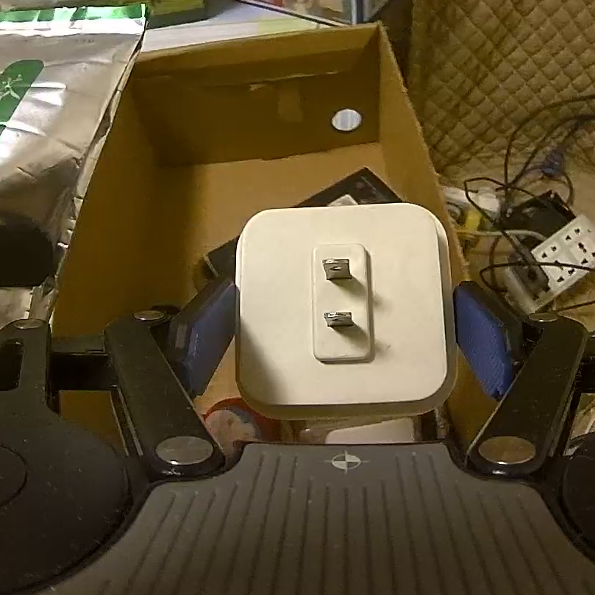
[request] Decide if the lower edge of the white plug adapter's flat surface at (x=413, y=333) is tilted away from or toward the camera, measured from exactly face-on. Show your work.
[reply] Normal (right, down, forward): (-0.11, -0.23, -0.97)
Result: Toward
